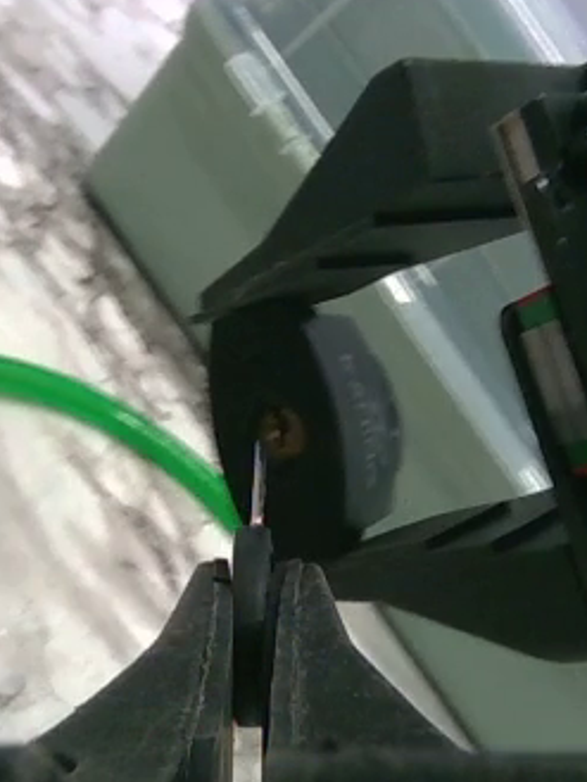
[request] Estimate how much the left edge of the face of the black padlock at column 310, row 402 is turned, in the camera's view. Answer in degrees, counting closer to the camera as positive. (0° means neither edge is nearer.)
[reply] -27
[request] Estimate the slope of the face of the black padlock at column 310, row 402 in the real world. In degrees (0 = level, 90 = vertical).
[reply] 88°.
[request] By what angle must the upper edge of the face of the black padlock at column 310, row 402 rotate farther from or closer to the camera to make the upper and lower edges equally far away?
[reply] Turn it farther from the camera by 4°.
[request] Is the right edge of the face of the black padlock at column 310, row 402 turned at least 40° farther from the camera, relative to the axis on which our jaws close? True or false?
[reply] False.
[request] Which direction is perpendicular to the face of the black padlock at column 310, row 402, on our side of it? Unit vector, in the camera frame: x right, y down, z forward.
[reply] [-0.47, 0.05, -0.88]
